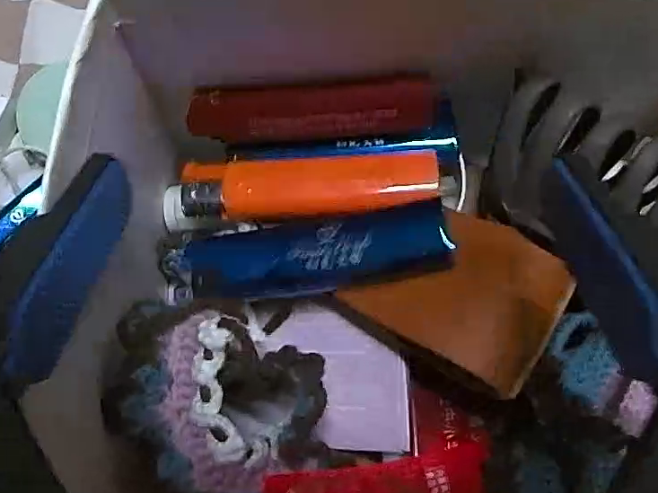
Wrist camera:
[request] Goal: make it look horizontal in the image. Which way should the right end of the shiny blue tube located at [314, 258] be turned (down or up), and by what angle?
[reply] Turn it 10 degrees down.
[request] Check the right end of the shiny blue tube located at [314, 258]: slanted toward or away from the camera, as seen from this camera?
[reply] Toward.
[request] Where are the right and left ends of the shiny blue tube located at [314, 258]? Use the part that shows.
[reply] [452, 229] and [176, 276]
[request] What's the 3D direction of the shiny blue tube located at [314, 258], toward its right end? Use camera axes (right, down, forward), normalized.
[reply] (0.98, -0.18, -0.10)
